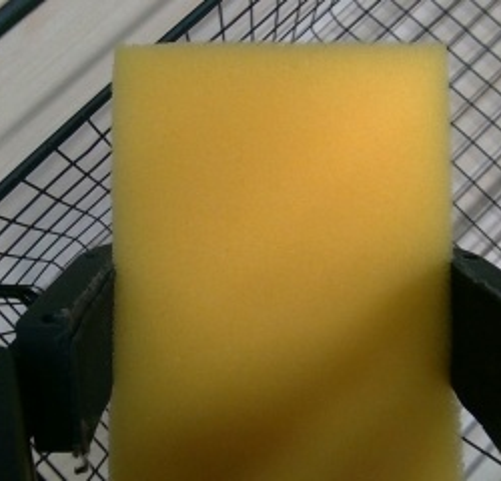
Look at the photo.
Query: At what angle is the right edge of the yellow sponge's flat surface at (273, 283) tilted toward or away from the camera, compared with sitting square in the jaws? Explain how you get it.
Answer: Normal (right, down, forward): x=0.04, y=0.00, z=-1.00
Line between the fingertips: x=1.00, y=0.00, z=0.03
Result: 1 degree away from the camera
